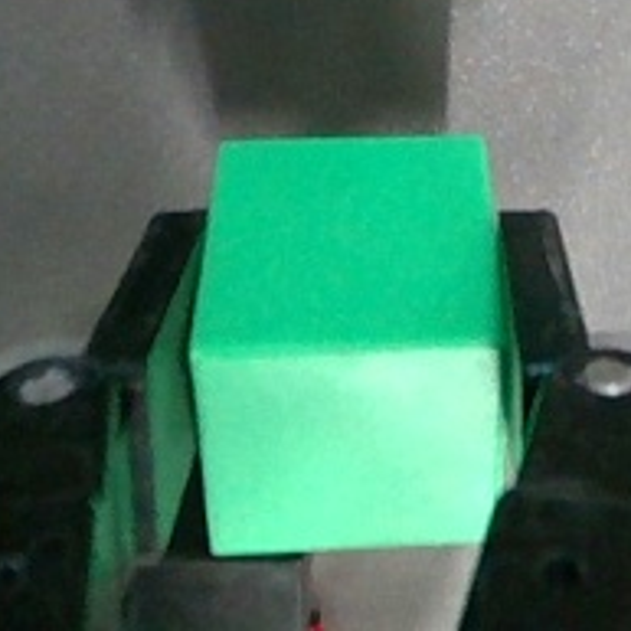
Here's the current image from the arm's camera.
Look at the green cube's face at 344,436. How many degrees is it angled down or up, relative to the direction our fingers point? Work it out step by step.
Normal (right, down, forward): [0.01, 0.65, -0.76]
Fingers: [0.09, -0.42, 0.90]
Result: Down by 16°
